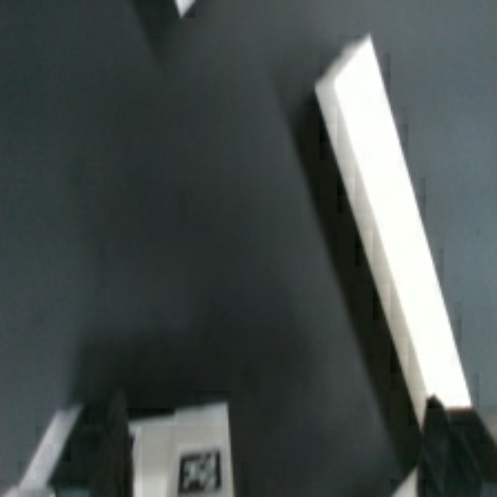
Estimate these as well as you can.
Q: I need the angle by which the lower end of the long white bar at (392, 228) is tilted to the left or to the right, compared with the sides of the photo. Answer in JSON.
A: {"direction": "right", "degrees": 16}
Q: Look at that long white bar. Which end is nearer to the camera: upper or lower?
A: the upper end
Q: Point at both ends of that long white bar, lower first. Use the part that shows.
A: (448, 418) and (341, 55)
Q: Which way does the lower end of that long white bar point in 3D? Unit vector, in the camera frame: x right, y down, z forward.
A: x=0.53, y=0.81, z=0.24
